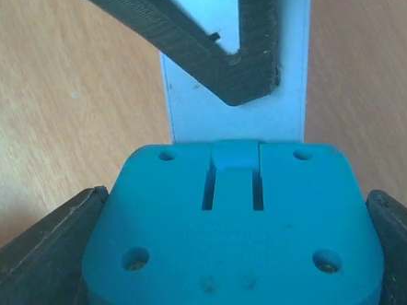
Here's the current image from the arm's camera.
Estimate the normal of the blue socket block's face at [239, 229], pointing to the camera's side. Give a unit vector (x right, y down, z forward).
x=-0.06, y=-0.79, z=-0.61

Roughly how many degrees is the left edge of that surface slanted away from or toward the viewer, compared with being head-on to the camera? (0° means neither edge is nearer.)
0°

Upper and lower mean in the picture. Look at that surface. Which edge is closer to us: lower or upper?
Lower

